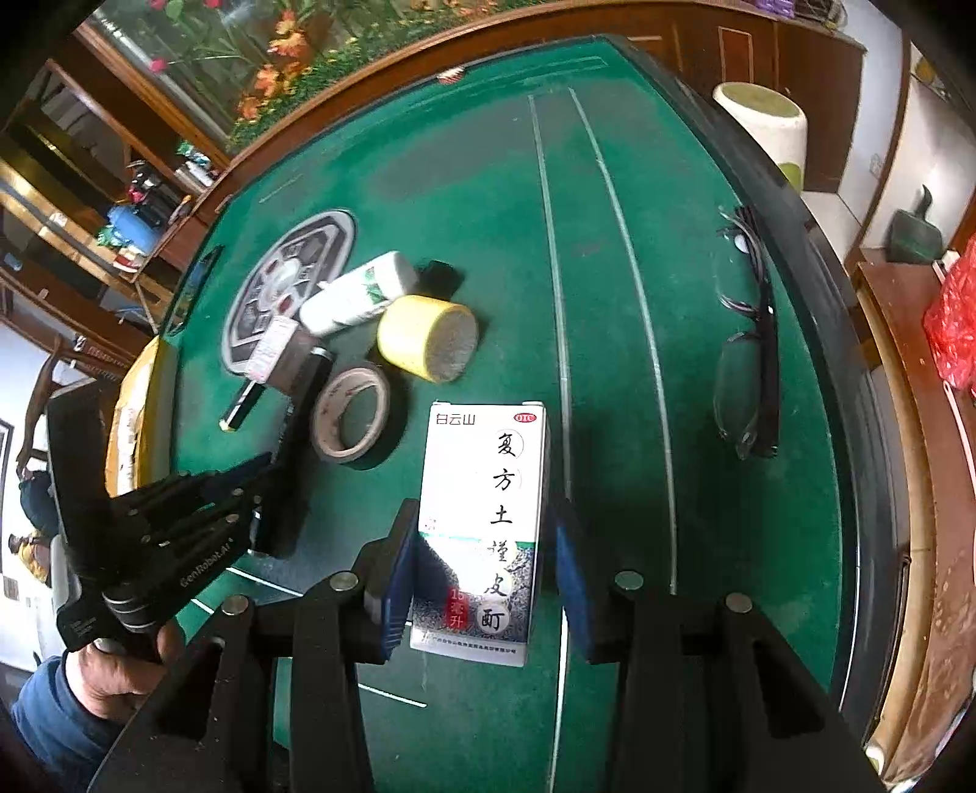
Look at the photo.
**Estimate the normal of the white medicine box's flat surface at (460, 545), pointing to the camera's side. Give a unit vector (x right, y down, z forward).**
x=-0.27, y=-0.31, z=-0.91

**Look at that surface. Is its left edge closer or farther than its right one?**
farther

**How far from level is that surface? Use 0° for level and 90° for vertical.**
6°

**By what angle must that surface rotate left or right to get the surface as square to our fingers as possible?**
turn it 19° right

